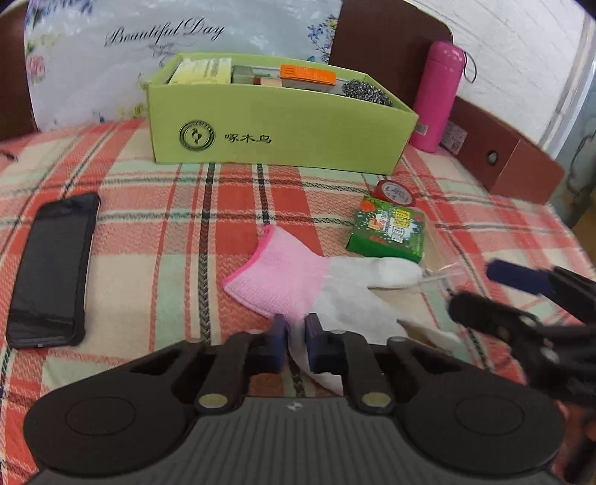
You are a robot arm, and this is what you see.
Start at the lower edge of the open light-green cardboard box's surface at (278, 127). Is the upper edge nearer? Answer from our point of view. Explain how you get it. Normal (right, down, forward): (0.17, 0.77, -0.61)
Result: yes
